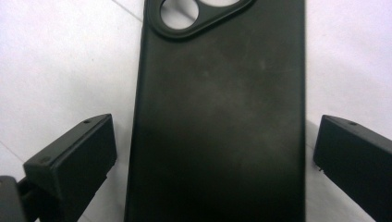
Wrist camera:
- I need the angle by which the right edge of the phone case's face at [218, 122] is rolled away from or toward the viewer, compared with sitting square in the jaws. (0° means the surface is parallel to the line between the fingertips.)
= 2 deg toward the viewer
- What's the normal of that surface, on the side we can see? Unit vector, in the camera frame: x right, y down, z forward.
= [-0.03, -0.07, -1.00]
